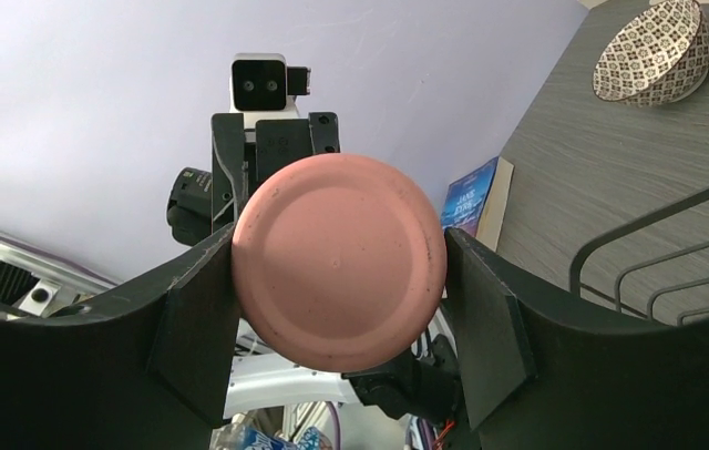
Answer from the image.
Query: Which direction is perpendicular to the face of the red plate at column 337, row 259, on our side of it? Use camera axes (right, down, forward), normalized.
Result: [0.01, -0.04, -1.00]
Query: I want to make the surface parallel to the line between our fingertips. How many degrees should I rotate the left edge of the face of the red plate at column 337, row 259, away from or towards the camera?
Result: Turn it away from the camera by 1 deg
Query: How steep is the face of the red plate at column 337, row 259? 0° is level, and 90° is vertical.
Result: 75 deg
